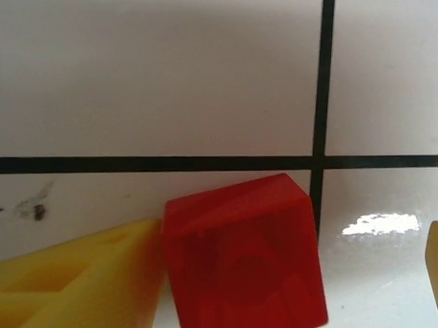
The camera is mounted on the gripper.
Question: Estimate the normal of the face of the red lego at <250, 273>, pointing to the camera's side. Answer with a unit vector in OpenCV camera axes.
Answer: x=0.07, y=0.18, z=-0.98

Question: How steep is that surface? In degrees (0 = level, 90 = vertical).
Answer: 5 degrees

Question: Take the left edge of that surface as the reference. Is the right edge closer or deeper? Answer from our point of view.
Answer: Deeper

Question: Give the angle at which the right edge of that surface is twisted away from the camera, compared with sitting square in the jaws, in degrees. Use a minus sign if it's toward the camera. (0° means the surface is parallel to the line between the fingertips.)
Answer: 15

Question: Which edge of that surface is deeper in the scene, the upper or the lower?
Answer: The lower edge

